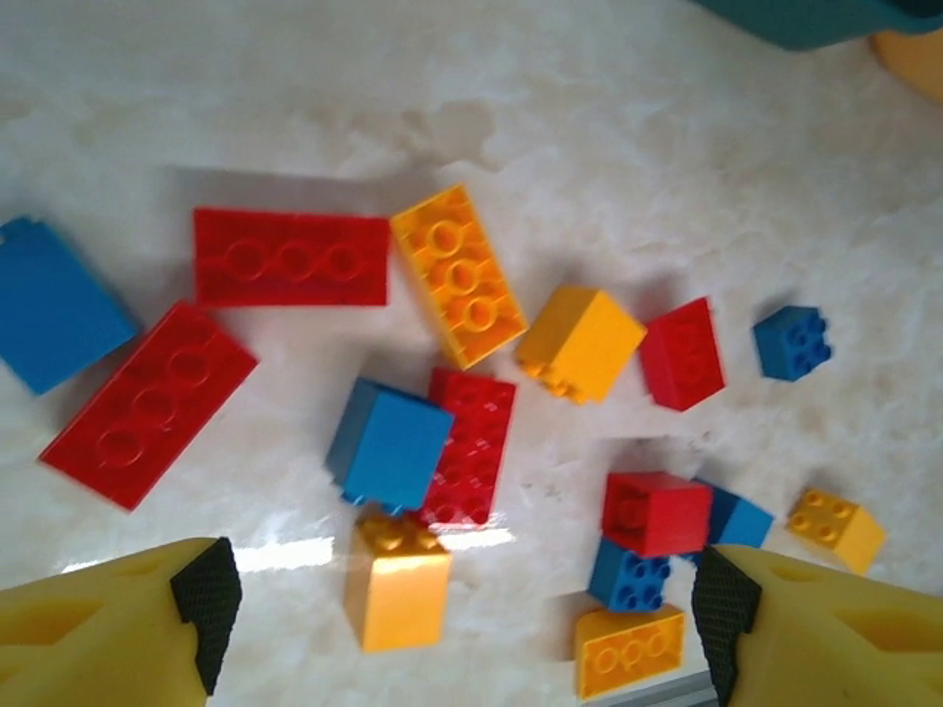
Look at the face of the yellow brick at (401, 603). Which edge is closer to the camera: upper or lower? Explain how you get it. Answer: Normal (right, down, forward): x=0.41, y=0.14, z=-0.90
Result: Upper.
